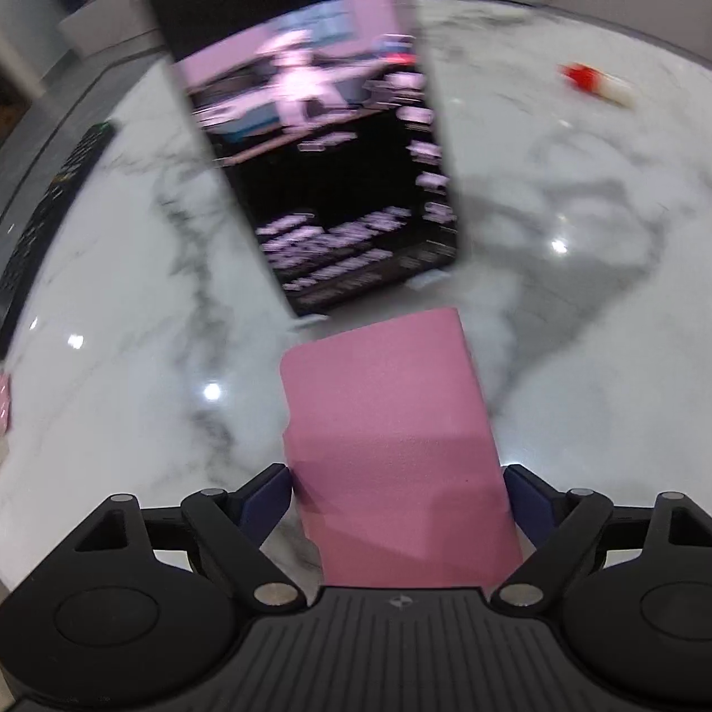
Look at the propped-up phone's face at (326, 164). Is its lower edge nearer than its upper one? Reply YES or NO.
NO
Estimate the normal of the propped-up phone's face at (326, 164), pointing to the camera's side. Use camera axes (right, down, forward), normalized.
(0.10, 0.67, -0.73)
